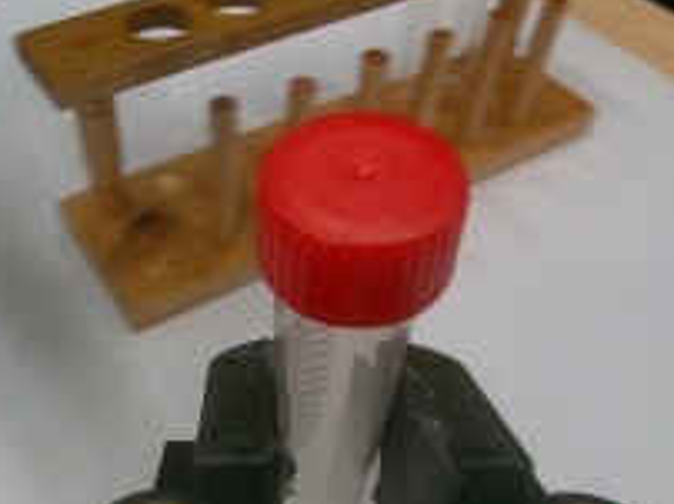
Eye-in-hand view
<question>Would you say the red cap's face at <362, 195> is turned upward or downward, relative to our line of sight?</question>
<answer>up</answer>
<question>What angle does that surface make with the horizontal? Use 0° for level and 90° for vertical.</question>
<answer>4 degrees</answer>
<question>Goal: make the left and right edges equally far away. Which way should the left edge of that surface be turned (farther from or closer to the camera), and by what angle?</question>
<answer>turn it farther from the camera by 7 degrees</answer>
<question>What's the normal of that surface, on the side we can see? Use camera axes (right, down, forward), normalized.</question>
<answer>(0.07, -0.68, -0.73)</answer>
